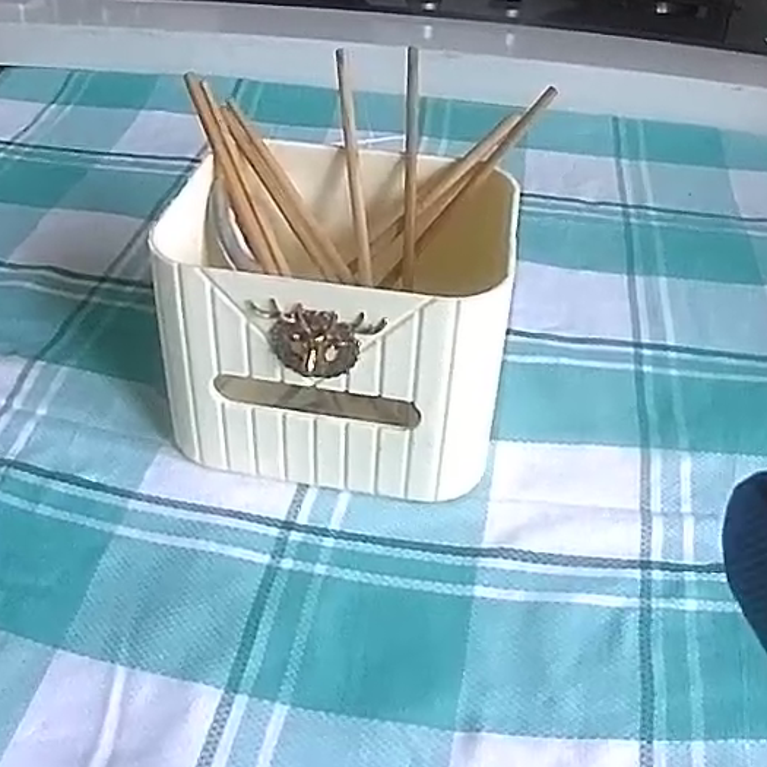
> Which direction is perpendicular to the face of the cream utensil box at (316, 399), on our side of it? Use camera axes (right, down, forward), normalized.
[-0.16, 0.65, -0.74]
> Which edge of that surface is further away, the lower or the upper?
The lower edge
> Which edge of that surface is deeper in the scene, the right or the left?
The left edge
